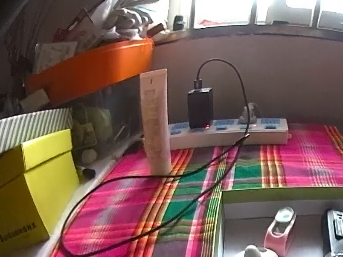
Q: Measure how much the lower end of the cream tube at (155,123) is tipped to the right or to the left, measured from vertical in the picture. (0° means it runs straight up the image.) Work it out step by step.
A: Ends: lower (160,176); upper (154,70)
Result: To the right by 3 degrees.
